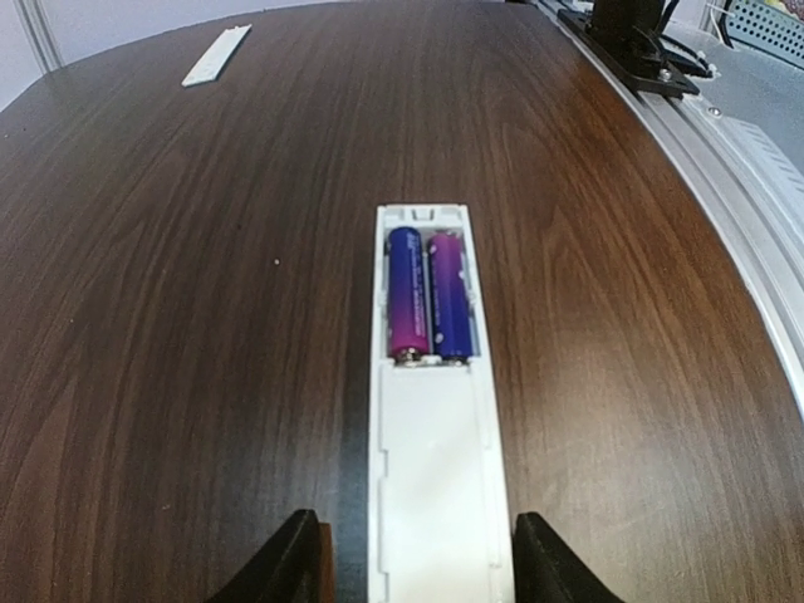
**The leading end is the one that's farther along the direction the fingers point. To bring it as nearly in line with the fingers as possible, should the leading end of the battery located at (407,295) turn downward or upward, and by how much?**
turn it 29° down

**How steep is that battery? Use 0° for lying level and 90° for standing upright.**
1°

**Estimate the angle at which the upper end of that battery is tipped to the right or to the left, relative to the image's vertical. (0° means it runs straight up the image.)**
3° left

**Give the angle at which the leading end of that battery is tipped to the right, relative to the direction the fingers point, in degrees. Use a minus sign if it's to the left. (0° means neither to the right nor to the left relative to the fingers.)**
-4

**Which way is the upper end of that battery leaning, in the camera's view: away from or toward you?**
away

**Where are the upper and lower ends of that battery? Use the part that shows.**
(403,227) and (411,362)

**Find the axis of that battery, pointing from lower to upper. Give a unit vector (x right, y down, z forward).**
(-0.03, -0.78, 0.62)

